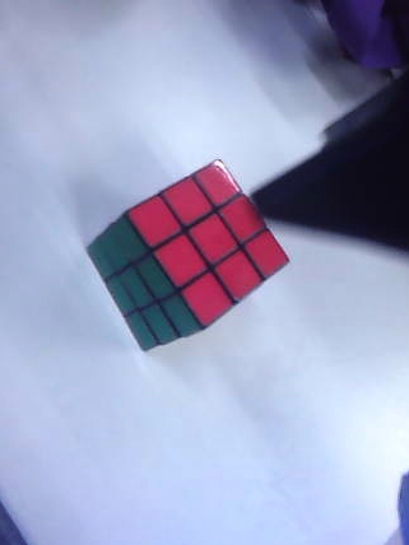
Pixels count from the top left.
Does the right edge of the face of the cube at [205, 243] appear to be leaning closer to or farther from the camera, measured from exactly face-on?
farther
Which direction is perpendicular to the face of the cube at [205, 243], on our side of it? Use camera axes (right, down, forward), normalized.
(0.43, -0.29, -0.85)
